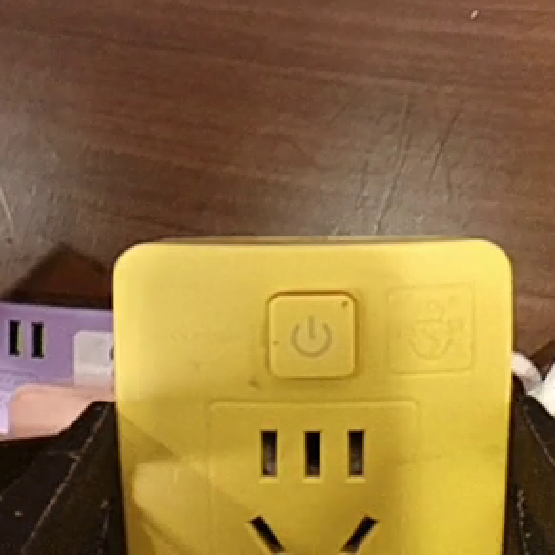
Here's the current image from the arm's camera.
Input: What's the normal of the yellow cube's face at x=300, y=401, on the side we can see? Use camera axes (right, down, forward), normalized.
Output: [-0.06, 0.05, -1.00]
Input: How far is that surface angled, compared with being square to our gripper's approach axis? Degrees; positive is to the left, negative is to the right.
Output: 1
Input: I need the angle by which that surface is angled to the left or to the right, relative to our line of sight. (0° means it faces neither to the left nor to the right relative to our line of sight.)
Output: 1 degree to the left.
